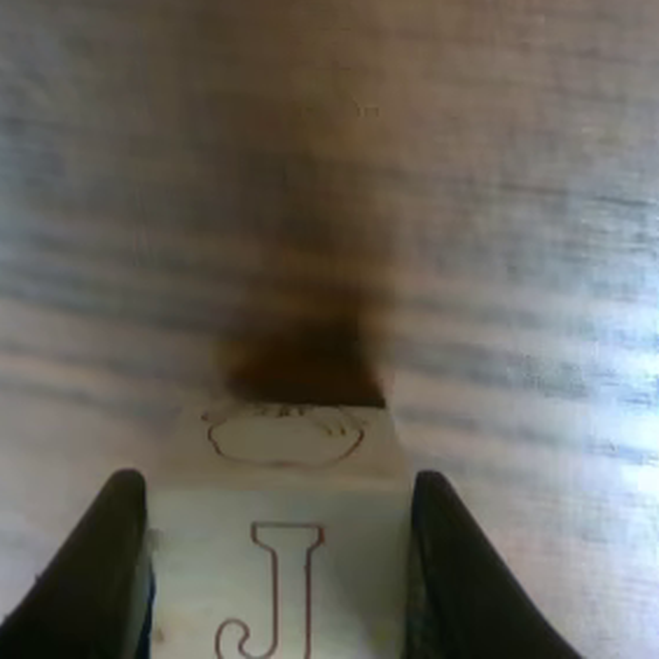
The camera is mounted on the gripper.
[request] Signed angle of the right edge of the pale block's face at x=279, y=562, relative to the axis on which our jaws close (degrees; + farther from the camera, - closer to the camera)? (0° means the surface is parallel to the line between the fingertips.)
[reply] -1
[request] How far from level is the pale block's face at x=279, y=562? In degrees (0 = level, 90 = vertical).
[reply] 25 degrees
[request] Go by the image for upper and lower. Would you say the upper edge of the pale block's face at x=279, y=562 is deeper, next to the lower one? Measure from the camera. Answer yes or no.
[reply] No
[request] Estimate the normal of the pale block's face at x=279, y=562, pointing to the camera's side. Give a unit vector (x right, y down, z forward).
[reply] x=0.04, y=0.26, z=-0.97
